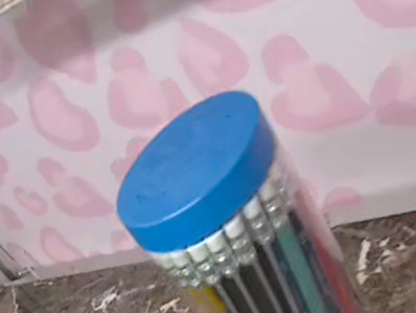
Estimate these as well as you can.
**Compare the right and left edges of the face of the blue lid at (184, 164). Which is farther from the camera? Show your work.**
Normal (right, down, forward): (-0.54, -0.71, -0.46)
Result: Left.

